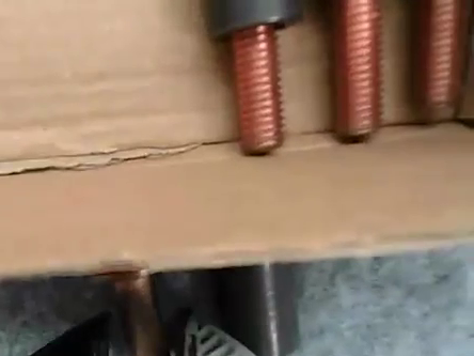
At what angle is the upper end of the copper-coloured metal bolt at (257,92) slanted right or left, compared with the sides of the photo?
Left by 5°.

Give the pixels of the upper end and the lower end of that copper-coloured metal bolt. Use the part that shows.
(251,27) and (262,154)

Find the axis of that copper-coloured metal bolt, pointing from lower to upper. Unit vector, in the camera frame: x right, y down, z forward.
(-0.12, -0.98, -0.18)

